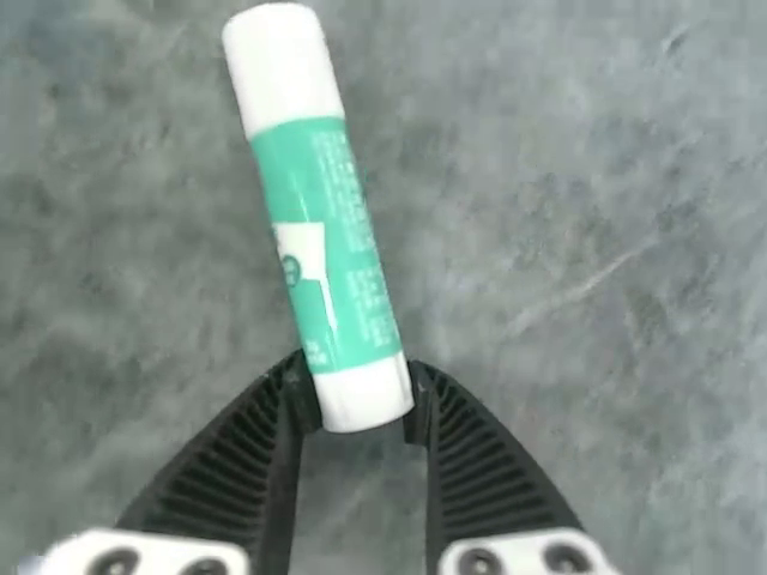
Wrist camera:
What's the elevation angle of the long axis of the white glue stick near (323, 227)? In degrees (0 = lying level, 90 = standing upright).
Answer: 3 deg.
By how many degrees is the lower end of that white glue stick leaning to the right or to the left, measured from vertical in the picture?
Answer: Right by 14 deg.
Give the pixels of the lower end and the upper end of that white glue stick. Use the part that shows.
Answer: (374, 426) and (265, 4)
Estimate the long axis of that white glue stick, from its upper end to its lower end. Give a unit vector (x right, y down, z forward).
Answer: [0.24, 0.97, 0.08]
